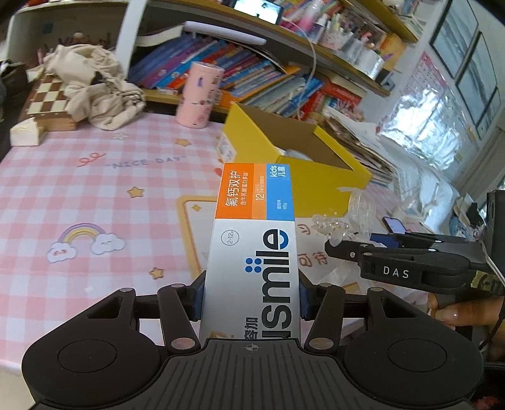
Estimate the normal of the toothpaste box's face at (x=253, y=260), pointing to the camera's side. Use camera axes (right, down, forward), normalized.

[0.00, -0.63, -0.78]

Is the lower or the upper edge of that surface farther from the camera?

upper

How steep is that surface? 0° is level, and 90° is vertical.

24°

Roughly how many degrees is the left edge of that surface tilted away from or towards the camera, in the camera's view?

0°

